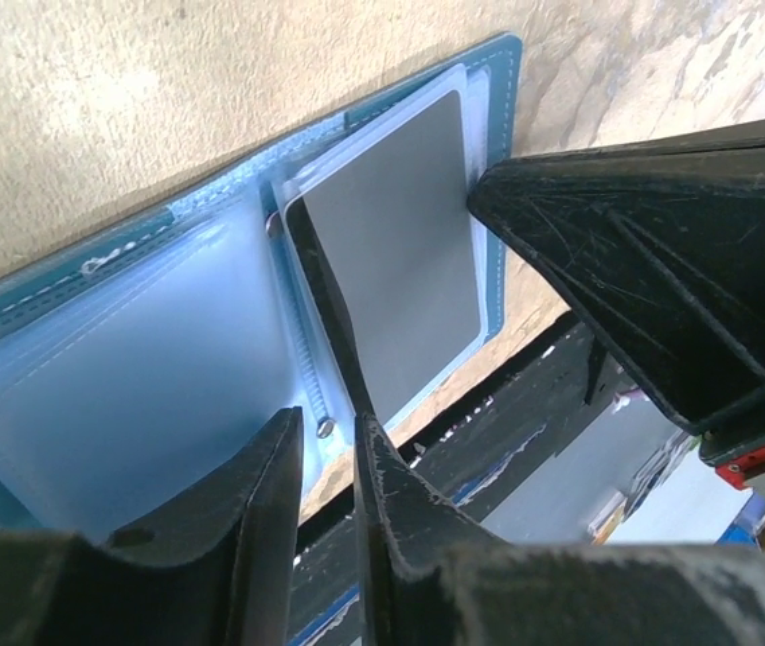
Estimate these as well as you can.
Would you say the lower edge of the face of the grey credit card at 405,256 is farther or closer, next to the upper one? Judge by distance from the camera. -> farther
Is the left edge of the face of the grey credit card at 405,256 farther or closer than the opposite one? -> closer
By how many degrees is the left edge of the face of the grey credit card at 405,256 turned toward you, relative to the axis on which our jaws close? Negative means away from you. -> 43
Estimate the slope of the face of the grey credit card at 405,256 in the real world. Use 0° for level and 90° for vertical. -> 5°
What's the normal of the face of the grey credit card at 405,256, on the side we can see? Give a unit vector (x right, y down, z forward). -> x=0.71, y=0.40, z=-0.58
